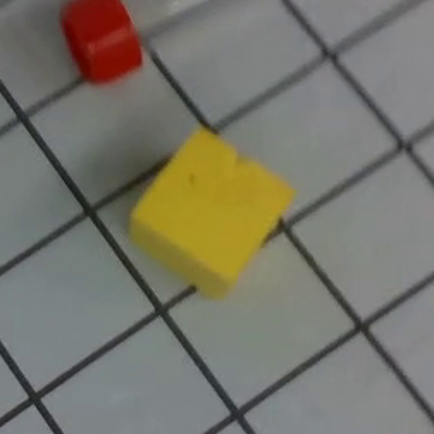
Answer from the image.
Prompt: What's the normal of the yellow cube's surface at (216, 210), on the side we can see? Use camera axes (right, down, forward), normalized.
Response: (0.06, -0.33, -0.94)

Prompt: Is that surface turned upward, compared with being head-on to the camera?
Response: Yep

